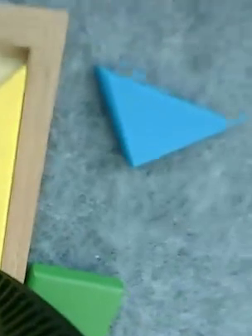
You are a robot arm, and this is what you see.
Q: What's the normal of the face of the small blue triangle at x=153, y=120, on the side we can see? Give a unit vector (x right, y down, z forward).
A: x=0.26, y=0.28, z=-0.92
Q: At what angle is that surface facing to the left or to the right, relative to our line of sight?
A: 19 degrees right
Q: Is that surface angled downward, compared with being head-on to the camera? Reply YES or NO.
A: YES
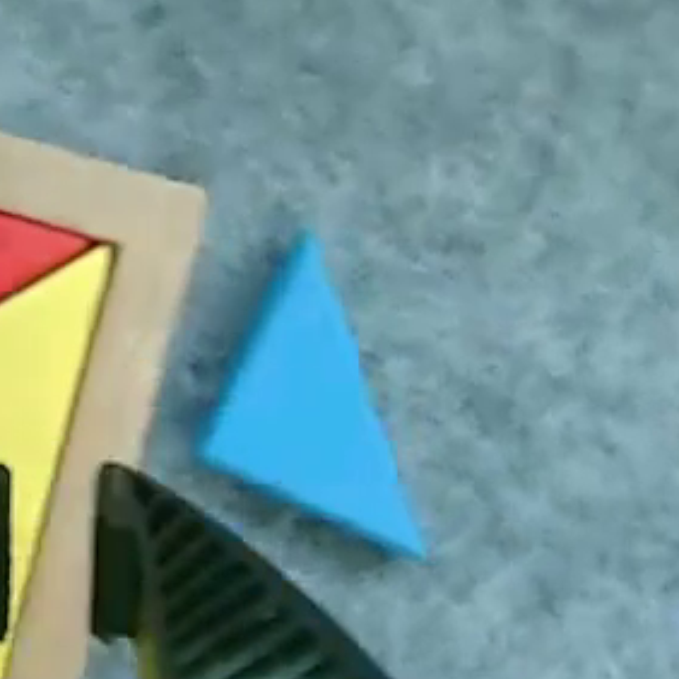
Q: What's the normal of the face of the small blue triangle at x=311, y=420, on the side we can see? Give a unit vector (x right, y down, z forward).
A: x=0.37, y=-0.10, z=-0.92
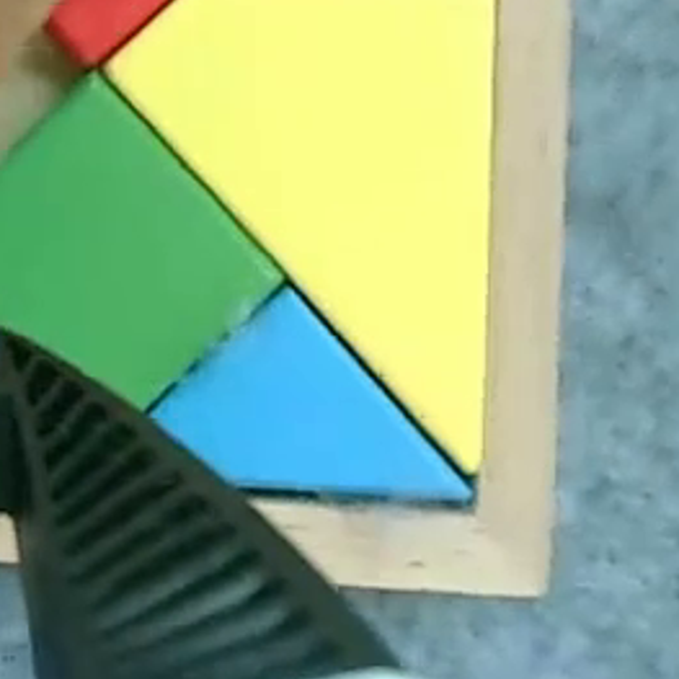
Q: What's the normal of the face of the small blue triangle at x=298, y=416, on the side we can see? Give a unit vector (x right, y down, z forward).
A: x=0.24, y=0.13, z=-0.96
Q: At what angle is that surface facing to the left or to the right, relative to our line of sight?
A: 12 degrees right
